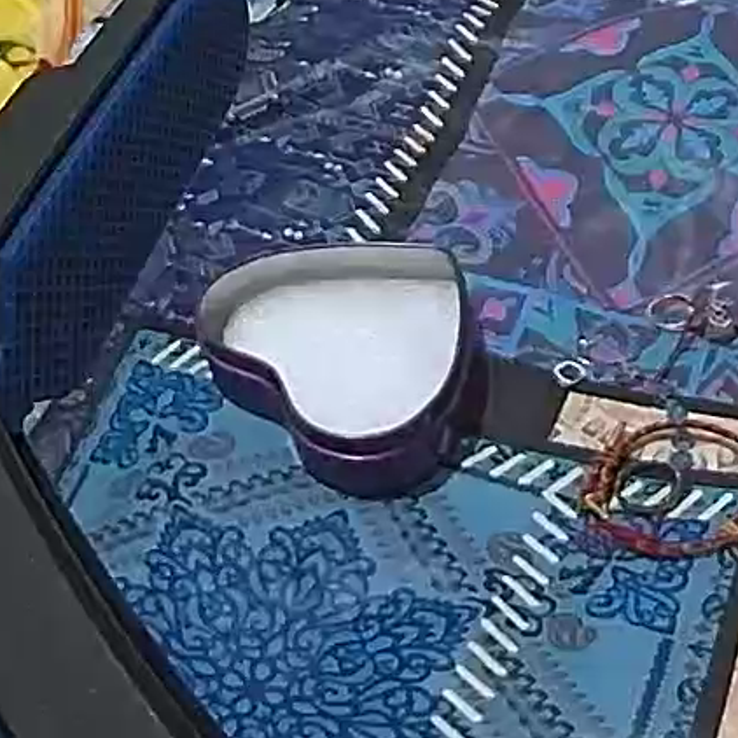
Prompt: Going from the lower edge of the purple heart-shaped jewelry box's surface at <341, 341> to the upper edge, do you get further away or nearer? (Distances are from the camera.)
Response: further away

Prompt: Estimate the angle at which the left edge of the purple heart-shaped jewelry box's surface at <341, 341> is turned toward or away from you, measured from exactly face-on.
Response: 6 degrees away

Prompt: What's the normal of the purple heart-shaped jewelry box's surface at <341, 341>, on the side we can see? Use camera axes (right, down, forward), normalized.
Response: (-0.07, -0.60, -0.80)

